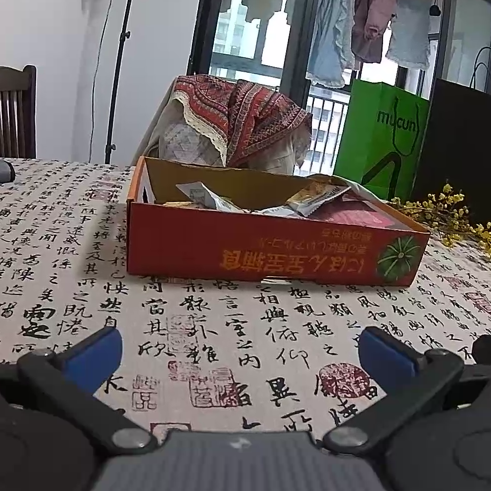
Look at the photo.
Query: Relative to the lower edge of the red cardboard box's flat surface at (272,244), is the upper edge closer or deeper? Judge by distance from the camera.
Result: Closer
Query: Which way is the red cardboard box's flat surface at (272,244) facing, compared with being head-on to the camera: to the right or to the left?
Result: To the right
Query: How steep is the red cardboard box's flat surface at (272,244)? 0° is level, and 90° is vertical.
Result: 87 degrees
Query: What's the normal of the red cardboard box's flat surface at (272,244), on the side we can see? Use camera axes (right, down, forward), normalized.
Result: [0.21, 0.44, -0.87]
